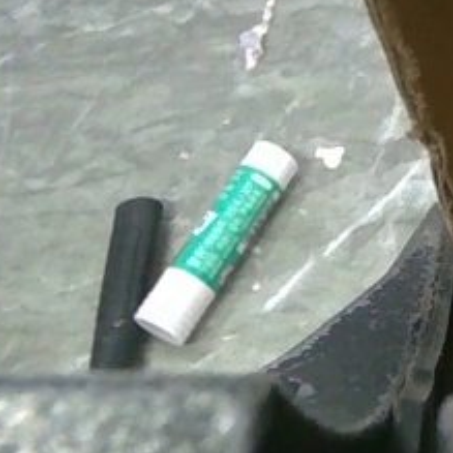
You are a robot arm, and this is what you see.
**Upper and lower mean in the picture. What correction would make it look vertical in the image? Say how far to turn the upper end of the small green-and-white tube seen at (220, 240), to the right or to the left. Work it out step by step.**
Ends: upper (281, 149); lower (155, 337)
Result: turn it left by 34°

